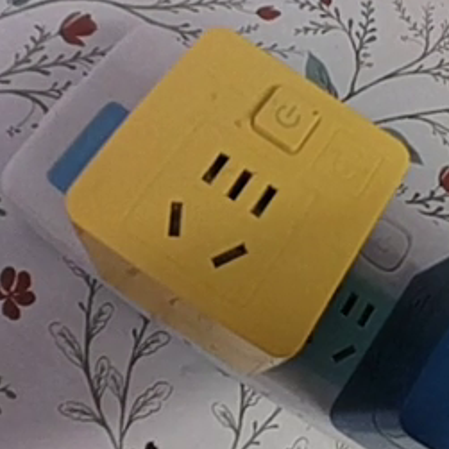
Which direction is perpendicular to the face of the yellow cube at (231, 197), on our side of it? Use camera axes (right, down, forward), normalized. [0.08, -0.28, -0.96]
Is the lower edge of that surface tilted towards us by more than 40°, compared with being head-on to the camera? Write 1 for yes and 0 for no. 0
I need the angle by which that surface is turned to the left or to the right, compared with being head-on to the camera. 5° right
